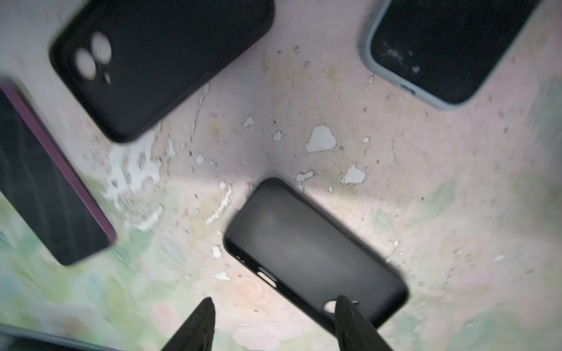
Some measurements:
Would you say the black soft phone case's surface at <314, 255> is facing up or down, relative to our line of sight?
Down

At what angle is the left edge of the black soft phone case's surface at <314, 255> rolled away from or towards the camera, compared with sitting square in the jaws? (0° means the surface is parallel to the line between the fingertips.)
Away by 7 degrees

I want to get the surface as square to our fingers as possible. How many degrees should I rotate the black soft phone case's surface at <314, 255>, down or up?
Turn it down by 11 degrees

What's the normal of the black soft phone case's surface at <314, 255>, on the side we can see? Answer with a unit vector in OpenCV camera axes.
[-0.08, 0.20, -0.98]

